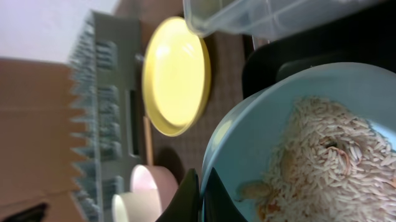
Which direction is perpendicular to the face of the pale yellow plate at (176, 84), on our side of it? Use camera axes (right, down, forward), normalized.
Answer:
[-0.77, 0.04, -0.64]
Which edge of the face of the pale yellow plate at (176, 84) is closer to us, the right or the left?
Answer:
Right.
